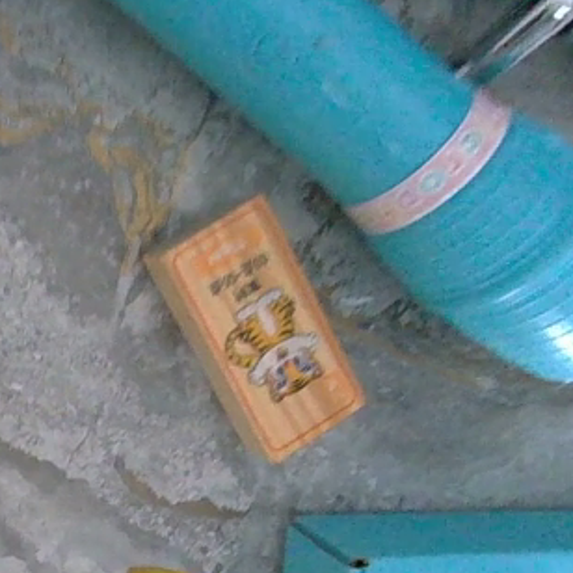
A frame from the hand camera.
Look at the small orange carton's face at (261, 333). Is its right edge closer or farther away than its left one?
Farther away.
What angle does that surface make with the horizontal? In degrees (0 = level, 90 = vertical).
1 deg.
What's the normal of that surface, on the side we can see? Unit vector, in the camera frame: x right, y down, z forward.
[0.49, 0.04, -0.87]
